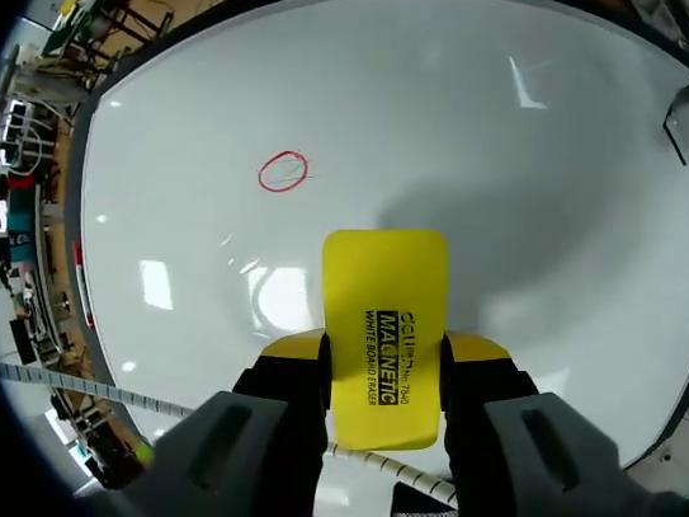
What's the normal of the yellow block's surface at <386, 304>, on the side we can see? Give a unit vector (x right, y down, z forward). [-0.14, -0.04, -0.99]
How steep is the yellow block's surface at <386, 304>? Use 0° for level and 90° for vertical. 12°
